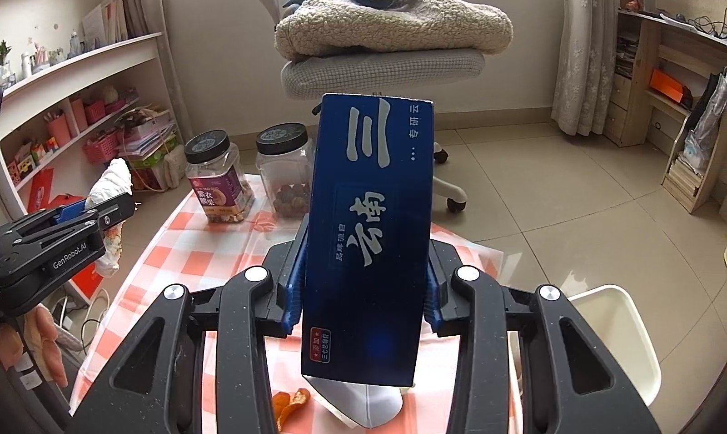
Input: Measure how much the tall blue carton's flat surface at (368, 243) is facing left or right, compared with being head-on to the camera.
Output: 1° left
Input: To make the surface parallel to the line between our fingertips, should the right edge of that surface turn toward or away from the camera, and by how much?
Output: Turn it 2° away from the camera
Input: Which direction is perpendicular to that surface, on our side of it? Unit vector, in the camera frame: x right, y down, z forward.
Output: [-0.03, 0.06, -1.00]
